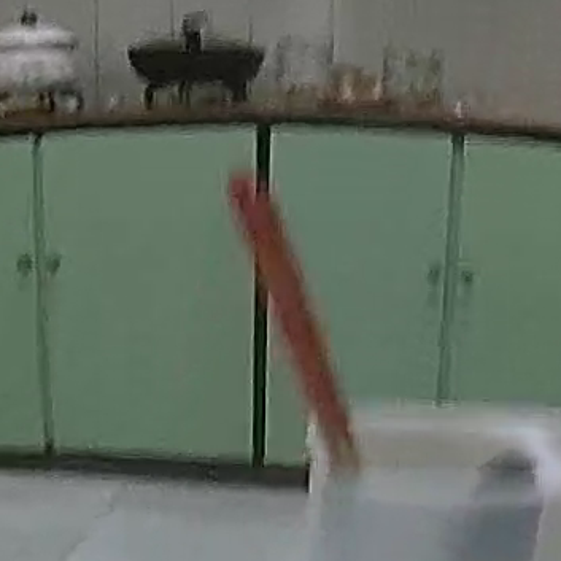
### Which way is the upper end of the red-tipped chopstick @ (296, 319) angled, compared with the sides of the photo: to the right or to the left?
Left.

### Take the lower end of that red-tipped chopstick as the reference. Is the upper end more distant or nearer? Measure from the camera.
Nearer.

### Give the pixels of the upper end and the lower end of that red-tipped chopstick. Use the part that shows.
(241, 172) and (349, 468)

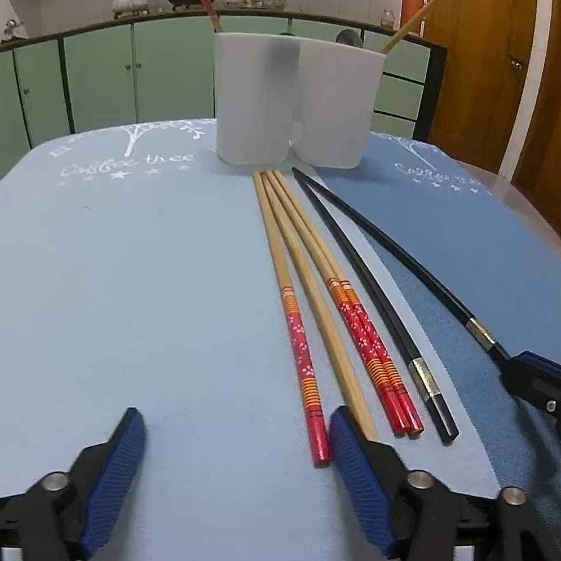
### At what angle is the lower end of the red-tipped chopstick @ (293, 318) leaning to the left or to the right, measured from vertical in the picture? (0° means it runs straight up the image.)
13 degrees right.

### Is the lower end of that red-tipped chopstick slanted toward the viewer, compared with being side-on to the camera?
Yes.

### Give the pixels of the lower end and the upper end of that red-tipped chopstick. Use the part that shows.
(324, 466) and (255, 172)

